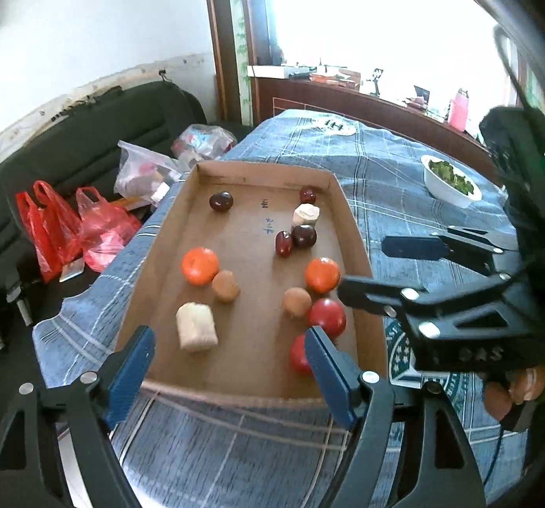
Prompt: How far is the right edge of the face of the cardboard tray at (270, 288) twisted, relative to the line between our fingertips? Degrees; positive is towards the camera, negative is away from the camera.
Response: 3

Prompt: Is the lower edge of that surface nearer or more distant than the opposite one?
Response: Nearer

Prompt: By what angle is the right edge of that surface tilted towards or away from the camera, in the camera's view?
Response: 6 degrees away

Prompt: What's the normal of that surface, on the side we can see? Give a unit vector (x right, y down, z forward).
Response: (0.09, -0.67, -0.74)

